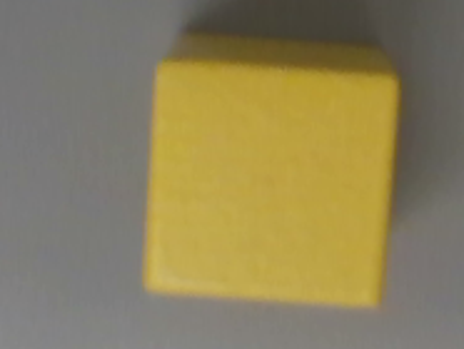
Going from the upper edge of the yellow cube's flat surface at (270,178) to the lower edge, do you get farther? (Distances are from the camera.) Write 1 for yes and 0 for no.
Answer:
1
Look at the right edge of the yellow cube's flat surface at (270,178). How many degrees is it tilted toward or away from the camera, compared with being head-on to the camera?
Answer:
away by 1 degree
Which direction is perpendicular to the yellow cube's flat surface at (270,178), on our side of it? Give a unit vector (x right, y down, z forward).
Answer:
x=-0.01, y=0.24, z=-0.97
